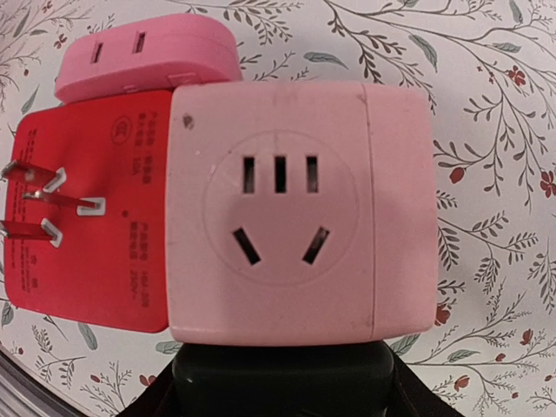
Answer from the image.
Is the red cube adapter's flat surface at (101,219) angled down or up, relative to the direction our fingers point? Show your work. Normal (right, down, forward): (0.00, -0.11, -0.99)
Fingers: (0.00, -0.42, 0.91)
Result: Up.
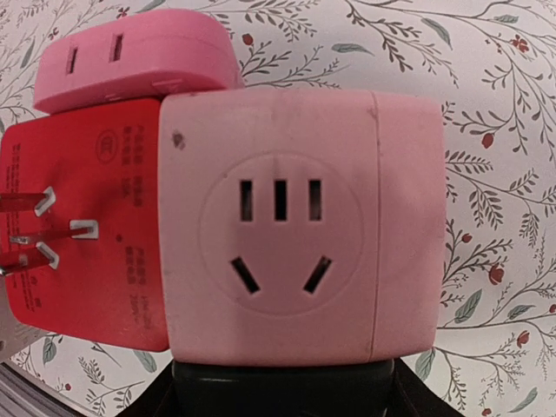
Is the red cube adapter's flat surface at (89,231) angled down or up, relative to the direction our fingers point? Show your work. Normal (right, down, forward): (-0.01, 0.02, -1.00)
Fingers: (0.00, -0.42, 0.91)
Result: Up.
